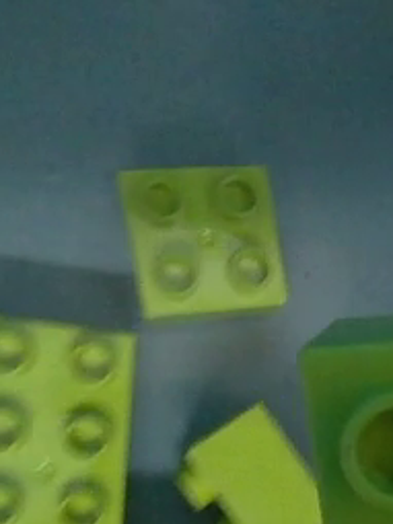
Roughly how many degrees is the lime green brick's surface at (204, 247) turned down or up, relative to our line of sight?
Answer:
up by 8 deg
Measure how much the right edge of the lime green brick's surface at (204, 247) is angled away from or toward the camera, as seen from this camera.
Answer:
away by 2 deg
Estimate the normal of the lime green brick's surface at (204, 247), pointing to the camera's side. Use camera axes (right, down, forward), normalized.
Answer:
[0.02, -0.13, -0.99]
